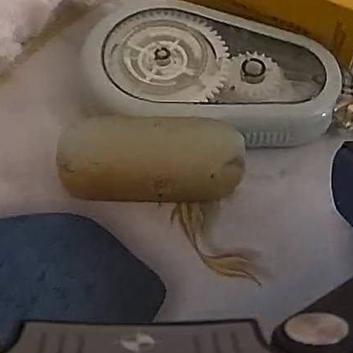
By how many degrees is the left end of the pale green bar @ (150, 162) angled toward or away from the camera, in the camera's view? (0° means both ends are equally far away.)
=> 2° toward the camera
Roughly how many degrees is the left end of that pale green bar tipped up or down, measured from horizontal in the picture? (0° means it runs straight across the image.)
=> 4° up
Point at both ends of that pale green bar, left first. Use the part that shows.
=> (56, 153) and (245, 168)
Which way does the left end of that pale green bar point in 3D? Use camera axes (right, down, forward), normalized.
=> [-0.99, -0.07, -0.07]
